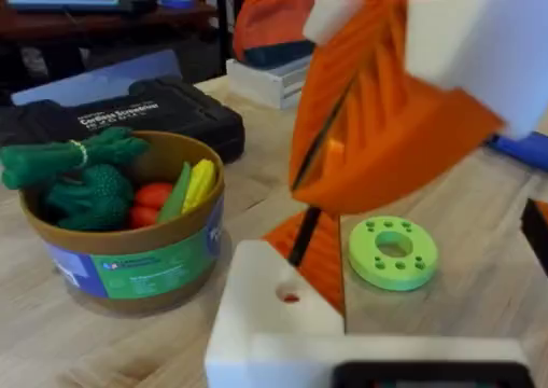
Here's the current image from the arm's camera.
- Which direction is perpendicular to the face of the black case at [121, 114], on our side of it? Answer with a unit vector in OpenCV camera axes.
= x=0.02, y=-0.80, z=-0.60
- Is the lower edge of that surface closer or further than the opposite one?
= Closer.
